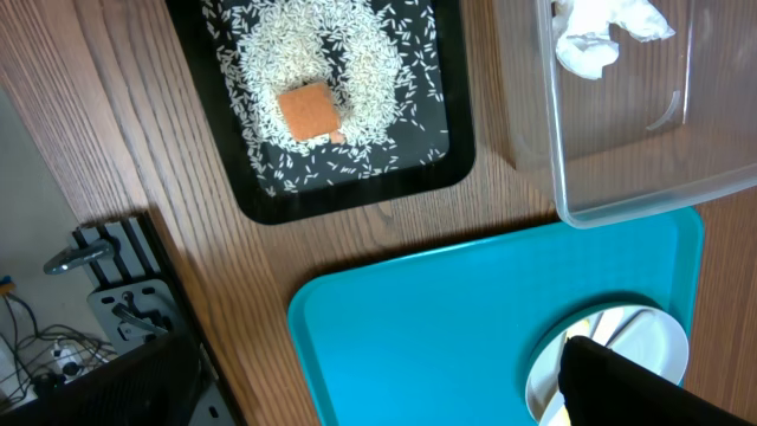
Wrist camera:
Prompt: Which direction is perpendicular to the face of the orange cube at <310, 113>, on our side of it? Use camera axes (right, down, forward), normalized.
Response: x=0.08, y=0.26, z=-0.96

